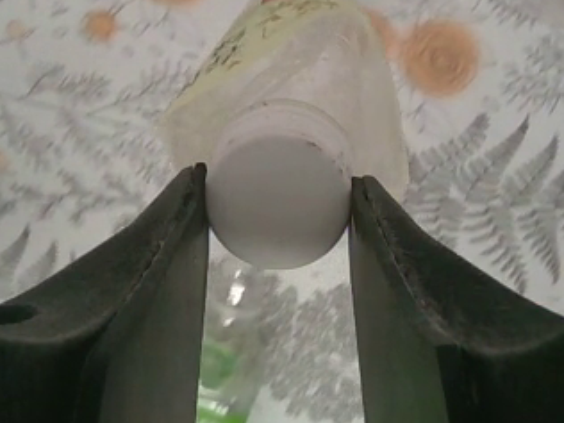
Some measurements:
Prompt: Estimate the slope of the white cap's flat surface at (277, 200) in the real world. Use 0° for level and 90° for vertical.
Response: 7 degrees

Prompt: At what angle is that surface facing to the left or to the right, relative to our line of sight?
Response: 0 degrees

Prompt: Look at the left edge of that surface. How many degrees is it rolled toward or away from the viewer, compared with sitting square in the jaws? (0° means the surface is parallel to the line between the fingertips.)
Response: Toward by 2 degrees

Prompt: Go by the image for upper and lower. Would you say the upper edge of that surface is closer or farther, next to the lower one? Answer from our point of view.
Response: Closer

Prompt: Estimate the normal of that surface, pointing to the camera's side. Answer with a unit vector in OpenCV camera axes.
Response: (0.01, 0.35, -0.94)

